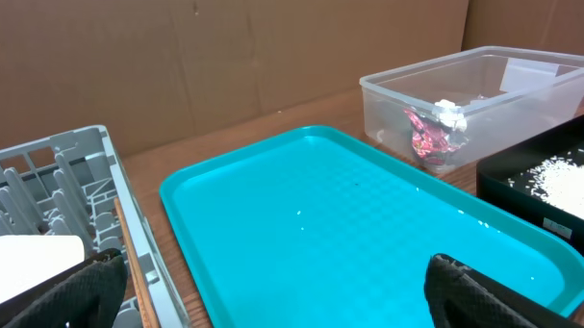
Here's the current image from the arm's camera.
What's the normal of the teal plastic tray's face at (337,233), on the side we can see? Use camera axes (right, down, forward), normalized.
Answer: x=-0.08, y=-0.86, z=-0.51
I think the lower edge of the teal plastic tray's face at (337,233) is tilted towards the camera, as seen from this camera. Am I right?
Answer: Yes.
